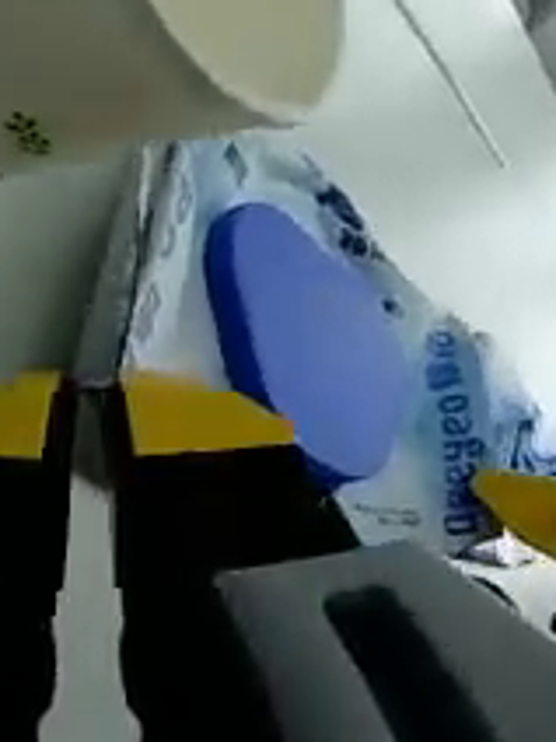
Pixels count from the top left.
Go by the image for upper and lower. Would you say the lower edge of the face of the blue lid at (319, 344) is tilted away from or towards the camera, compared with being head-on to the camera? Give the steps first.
Normal (right, down, forward): [0.82, -0.18, -0.54]
Result: towards
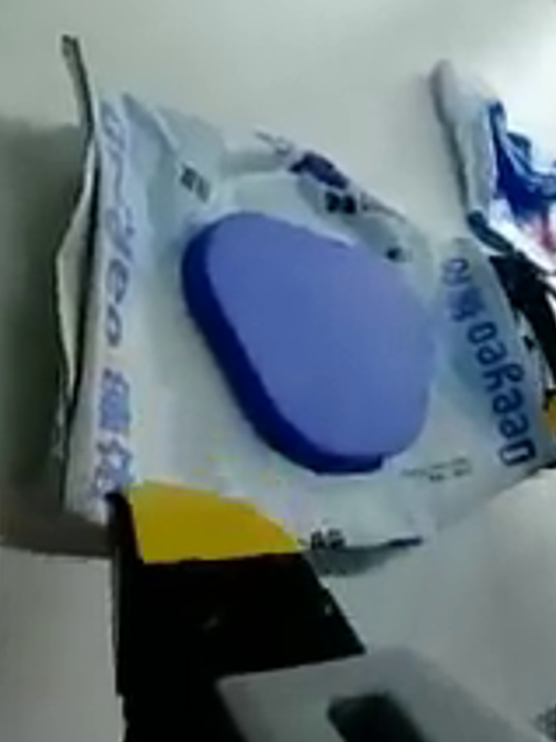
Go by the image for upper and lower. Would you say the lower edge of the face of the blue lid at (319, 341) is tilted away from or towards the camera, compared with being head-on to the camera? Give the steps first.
Normal (right, down, forward): [0.71, -0.31, -0.63]
Result: towards
